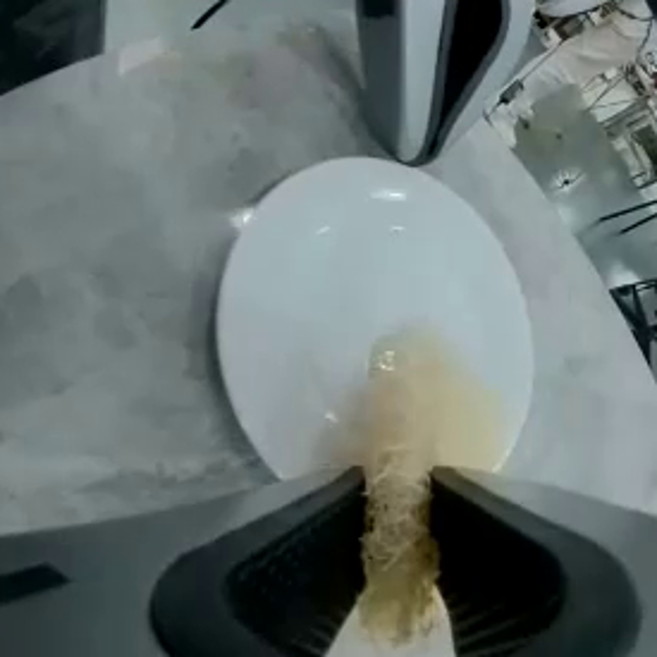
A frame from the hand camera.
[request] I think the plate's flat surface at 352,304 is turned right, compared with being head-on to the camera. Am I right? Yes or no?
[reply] yes
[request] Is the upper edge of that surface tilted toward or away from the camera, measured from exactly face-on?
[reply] away from the camera
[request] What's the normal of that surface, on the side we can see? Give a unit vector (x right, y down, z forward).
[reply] [0.36, -0.12, -0.93]
